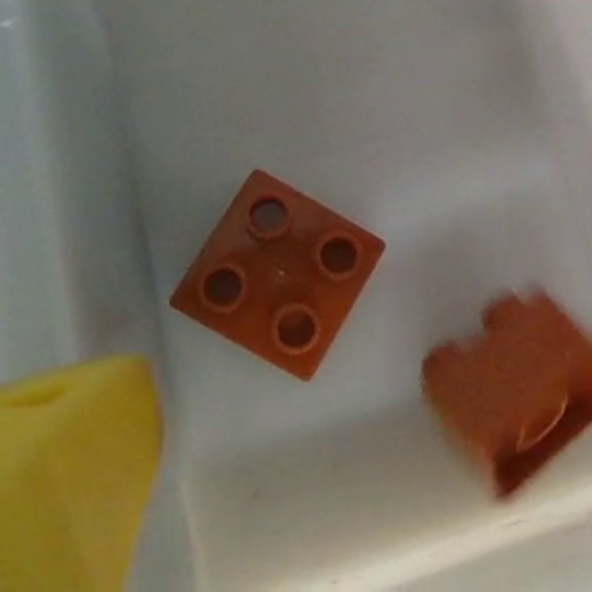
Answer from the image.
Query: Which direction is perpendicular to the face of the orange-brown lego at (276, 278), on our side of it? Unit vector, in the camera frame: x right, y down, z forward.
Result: [0.03, -0.12, -0.99]
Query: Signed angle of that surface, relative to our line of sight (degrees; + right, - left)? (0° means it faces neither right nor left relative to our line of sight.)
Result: 0
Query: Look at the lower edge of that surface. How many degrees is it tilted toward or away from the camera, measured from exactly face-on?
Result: 8 degrees toward the camera
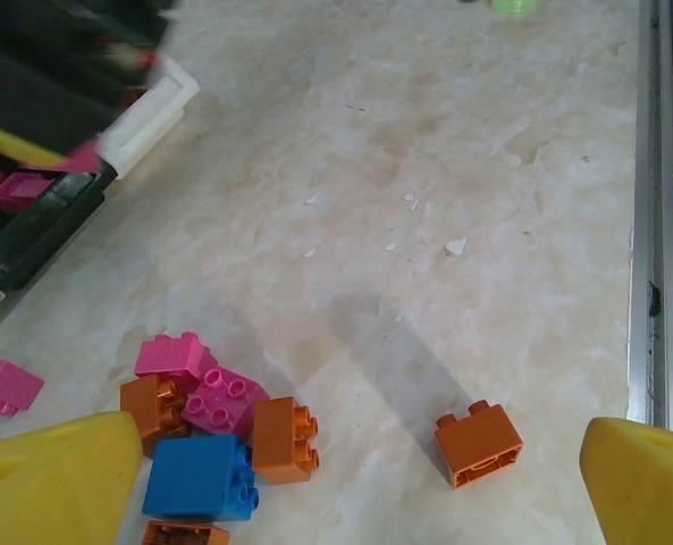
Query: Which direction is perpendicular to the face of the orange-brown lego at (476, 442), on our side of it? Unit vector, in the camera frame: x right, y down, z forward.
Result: [-0.22, -0.60, -0.77]
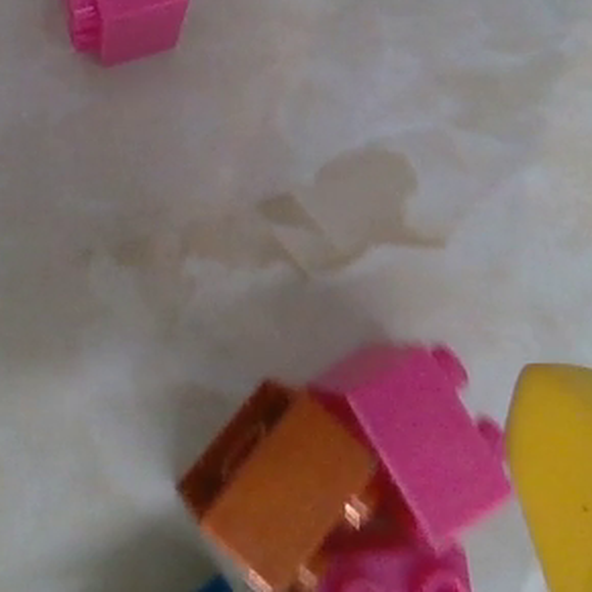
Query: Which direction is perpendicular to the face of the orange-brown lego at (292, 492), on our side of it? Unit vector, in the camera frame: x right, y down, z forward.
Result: [0.25, -0.03, -0.97]
